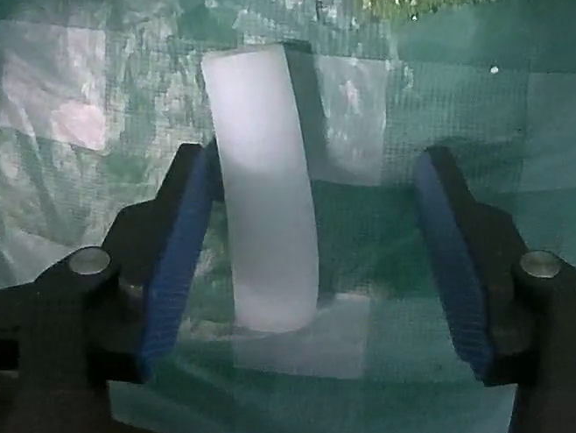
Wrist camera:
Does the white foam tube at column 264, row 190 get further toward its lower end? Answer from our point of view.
yes
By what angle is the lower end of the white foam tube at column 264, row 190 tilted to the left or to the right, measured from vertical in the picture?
right by 9°
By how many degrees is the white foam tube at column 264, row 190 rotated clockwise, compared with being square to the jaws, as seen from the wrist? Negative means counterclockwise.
-8
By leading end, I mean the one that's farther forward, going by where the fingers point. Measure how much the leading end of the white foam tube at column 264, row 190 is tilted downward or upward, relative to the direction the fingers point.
up by 75°
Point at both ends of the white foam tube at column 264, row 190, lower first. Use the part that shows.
column 289, row 331 and column 243, row 48
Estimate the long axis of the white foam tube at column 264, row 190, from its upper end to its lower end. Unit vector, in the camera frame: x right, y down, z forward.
(0.14, 0.93, 0.34)
